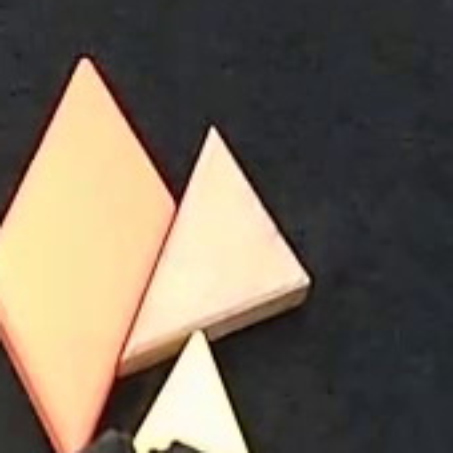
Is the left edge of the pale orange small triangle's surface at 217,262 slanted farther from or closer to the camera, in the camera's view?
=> closer
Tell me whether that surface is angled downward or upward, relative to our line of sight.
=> up
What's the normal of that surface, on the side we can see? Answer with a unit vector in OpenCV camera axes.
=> x=0.17, y=-0.49, z=-0.85
